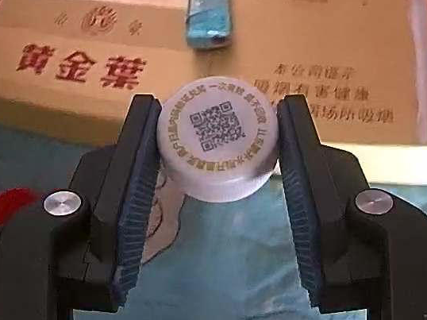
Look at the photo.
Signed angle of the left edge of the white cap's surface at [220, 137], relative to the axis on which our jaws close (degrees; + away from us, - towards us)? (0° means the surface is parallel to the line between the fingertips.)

4

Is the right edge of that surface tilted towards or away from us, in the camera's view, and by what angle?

4 degrees towards us

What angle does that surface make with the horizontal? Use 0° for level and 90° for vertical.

10 degrees

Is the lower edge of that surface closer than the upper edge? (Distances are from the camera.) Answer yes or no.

Yes

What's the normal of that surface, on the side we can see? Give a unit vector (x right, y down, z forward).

x=-0.07, y=-0.31, z=-0.95

